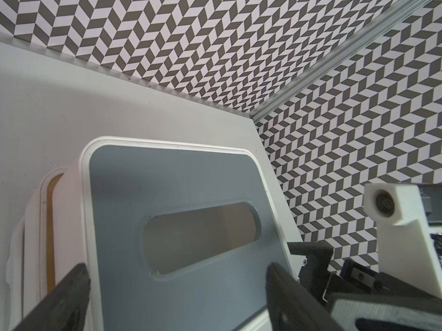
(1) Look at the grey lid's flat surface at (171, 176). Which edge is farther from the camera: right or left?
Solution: The right edge.
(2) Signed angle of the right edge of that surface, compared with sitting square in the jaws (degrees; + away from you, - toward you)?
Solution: 35
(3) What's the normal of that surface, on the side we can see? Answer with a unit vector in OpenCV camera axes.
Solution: [0.73, -0.30, -0.62]
